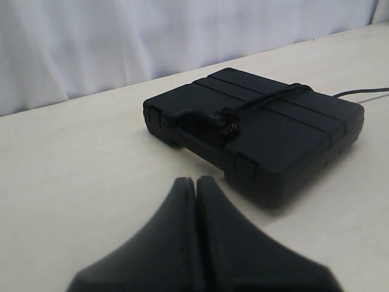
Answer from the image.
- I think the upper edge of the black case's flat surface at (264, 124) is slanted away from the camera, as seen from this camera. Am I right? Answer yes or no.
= yes
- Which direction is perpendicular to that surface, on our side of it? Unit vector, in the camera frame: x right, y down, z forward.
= [-0.08, -0.81, -0.58]
